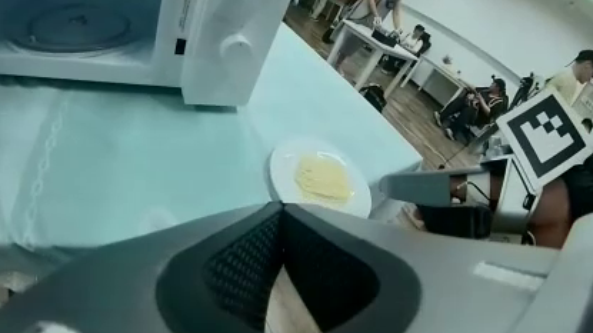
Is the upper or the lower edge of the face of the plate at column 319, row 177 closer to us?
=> lower
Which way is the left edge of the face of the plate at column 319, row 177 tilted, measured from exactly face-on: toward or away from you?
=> toward
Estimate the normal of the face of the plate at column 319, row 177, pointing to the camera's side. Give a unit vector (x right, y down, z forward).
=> x=0.40, y=-0.55, z=-0.73
